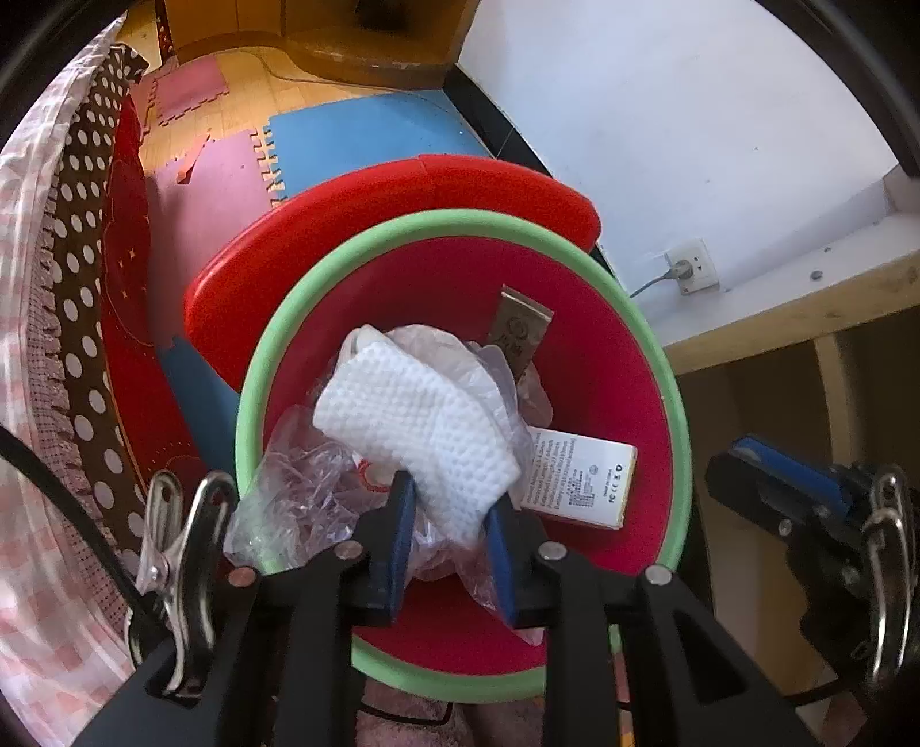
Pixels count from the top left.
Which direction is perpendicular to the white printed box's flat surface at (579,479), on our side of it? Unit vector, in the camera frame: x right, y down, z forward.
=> (-0.28, -0.41, -0.87)
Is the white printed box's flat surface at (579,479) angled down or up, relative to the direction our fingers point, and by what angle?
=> Up by 38 degrees
